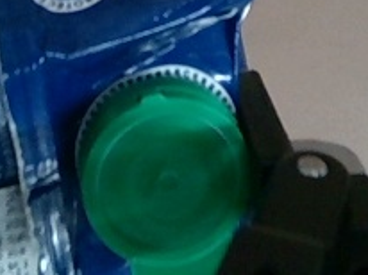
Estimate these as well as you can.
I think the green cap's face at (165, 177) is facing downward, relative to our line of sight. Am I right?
yes
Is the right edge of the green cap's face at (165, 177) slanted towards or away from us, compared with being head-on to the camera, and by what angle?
6 deg away from us
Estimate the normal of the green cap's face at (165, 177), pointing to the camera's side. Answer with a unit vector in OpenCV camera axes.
x=0.11, y=0.46, z=-0.88
